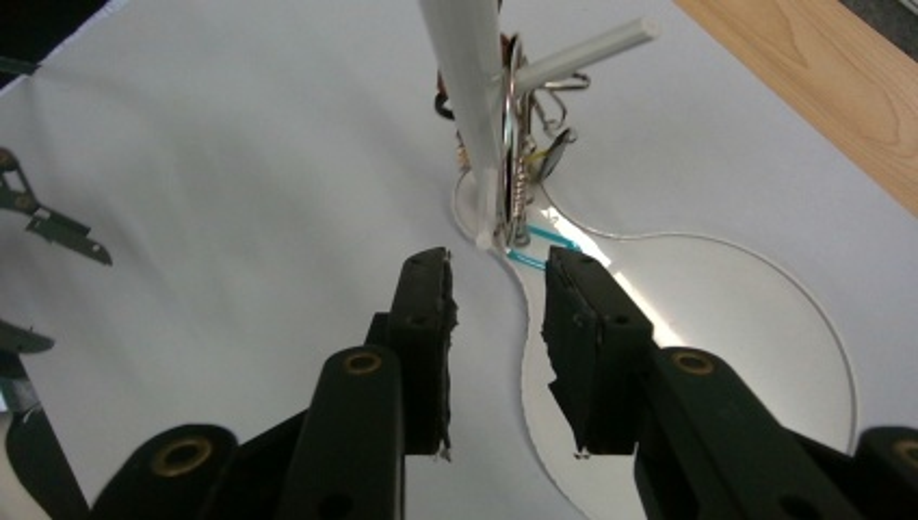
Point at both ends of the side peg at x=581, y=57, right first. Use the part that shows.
x=656, y=25 and x=514, y=85

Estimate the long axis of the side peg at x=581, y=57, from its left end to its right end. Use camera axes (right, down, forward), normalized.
(0.75, -0.11, -0.65)

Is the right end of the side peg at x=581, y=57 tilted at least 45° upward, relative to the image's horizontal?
No

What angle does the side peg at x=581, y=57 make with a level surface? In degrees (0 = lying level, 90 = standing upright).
32°

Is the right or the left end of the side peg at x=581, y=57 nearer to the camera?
Right

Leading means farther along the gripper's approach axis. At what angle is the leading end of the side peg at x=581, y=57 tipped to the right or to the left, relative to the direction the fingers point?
52° left

